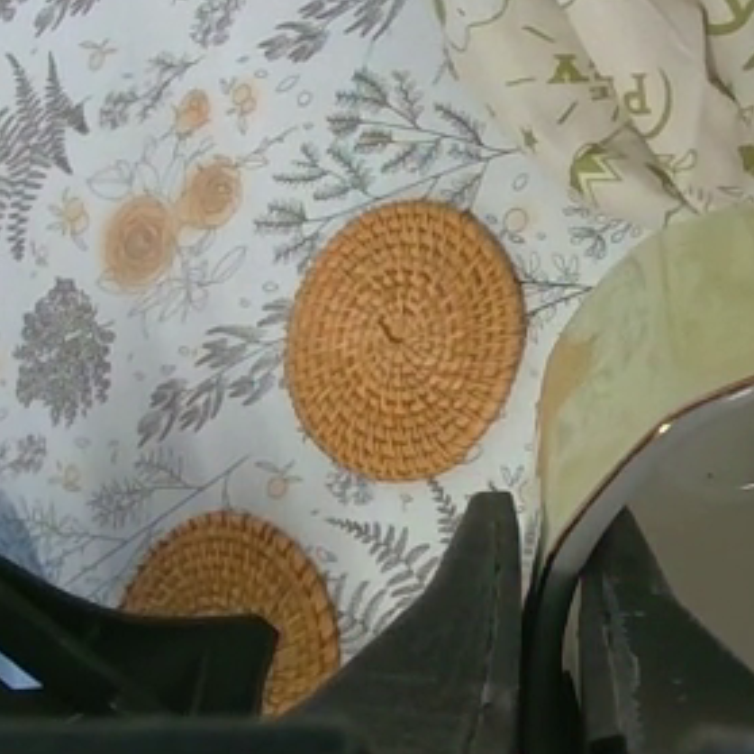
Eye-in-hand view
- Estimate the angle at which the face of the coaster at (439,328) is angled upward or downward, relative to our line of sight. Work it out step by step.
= Normal (right, down, forward): x=-0.57, y=-0.08, z=-0.82
Result: up by 8°
